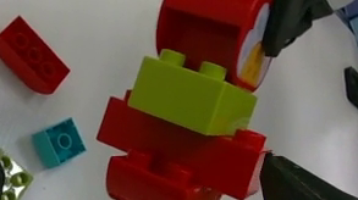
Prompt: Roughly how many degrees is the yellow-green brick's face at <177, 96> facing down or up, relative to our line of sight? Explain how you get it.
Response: Normal (right, down, forward): (-0.30, -0.05, -0.95)
Result: 4 degrees up.

